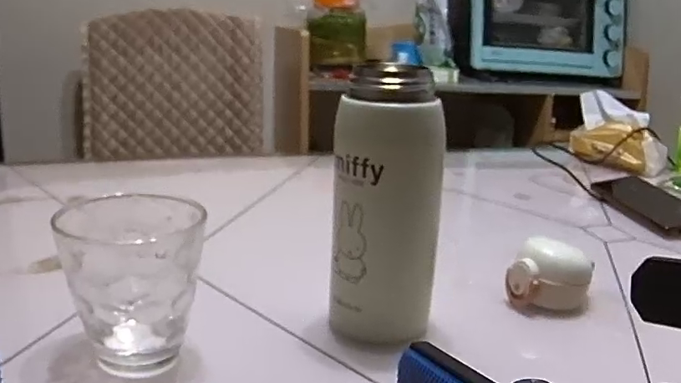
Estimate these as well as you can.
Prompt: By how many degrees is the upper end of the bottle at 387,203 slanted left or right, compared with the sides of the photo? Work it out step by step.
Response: Ends: upper 390,62; lower 377,343
Result: right by 3 degrees

